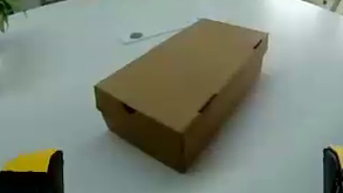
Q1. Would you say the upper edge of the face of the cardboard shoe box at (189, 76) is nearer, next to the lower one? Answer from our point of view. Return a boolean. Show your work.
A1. Normal (right, down, forward): (-0.07, -0.76, -0.64)
Result: false

